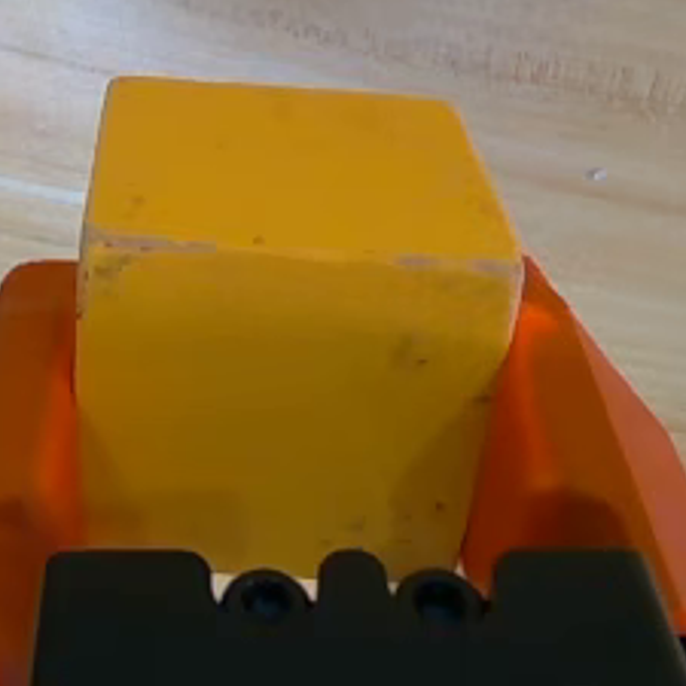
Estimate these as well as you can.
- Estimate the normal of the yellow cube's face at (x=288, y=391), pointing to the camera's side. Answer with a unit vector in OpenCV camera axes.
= (0.11, 0.55, -0.83)
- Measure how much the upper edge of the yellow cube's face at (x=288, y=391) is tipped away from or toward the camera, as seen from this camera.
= 36° toward the camera
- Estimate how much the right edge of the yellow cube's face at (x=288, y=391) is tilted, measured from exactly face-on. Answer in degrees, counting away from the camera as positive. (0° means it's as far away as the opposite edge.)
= 5
